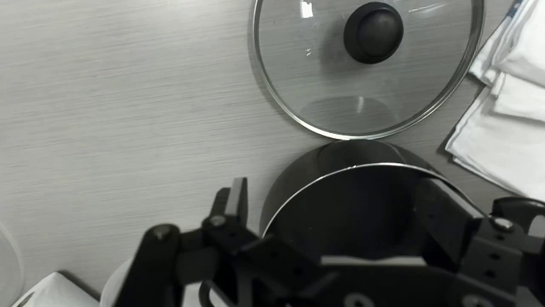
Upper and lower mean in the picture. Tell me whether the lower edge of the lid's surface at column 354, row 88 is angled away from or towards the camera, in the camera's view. away from the camera
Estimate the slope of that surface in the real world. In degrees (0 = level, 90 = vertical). 1°
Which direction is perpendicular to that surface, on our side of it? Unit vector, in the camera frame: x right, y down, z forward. [-0.02, 0.38, -0.93]
